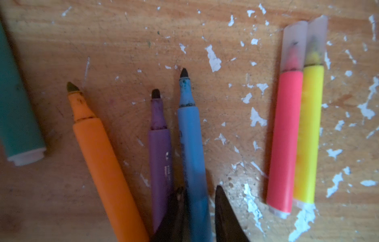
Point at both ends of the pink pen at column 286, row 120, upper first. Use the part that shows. column 296, row 22 and column 277, row 216
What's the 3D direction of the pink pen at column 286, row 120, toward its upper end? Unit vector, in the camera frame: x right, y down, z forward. (0.14, -0.99, 0.02)
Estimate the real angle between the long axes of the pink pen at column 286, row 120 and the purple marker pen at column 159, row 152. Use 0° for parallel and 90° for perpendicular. 13°
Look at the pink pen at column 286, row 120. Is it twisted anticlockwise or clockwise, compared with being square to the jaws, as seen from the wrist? clockwise
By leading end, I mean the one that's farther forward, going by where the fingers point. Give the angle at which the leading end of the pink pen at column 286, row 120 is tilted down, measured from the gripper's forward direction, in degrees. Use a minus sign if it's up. -60
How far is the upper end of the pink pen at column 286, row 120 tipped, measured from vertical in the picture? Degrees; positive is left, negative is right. -5
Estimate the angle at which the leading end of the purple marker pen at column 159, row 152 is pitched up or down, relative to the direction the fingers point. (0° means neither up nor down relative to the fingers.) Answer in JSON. {"direction": "up", "degrees": 56}
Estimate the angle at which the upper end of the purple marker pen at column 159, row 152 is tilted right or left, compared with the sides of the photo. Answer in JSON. {"direction": "left", "degrees": 2}
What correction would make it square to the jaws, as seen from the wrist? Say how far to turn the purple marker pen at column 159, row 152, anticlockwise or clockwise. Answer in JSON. {"turn": "clockwise", "degrees": 4}
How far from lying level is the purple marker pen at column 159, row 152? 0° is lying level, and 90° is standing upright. 5°
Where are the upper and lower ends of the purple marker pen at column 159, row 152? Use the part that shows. column 157, row 89 and column 162, row 230
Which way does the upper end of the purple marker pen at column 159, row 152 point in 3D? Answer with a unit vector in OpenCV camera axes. (-0.06, -0.99, 0.10)
